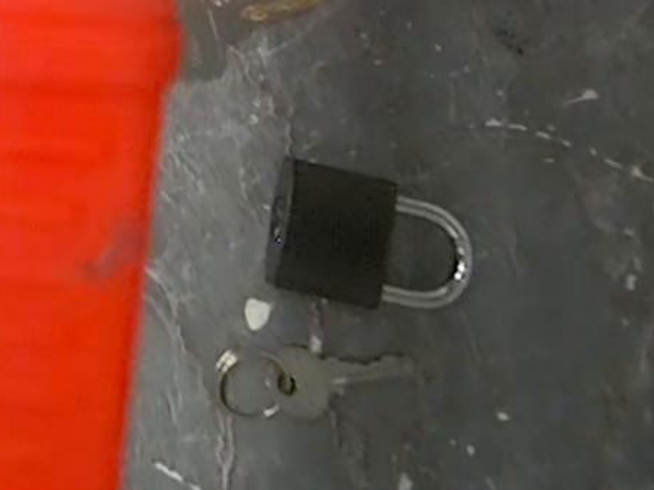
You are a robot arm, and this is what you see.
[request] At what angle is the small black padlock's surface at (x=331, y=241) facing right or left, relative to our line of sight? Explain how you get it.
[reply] Normal (right, down, forward): (0.36, 0.12, -0.92)
Result: 22 degrees right
